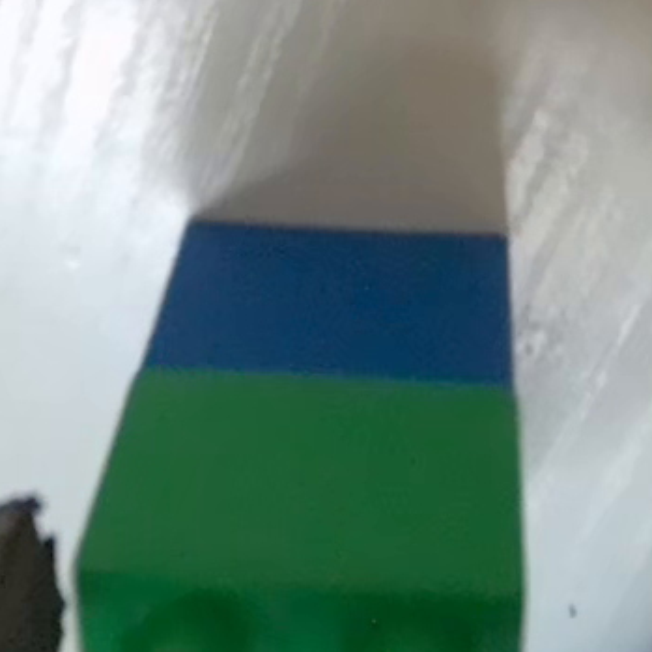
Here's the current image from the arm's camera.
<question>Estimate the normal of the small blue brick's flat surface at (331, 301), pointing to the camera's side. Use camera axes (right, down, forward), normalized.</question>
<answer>x=0.03, y=-0.80, z=-0.60</answer>
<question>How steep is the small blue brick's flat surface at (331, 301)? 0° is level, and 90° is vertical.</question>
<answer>88°</answer>
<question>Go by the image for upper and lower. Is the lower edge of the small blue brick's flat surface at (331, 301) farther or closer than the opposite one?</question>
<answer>closer</answer>
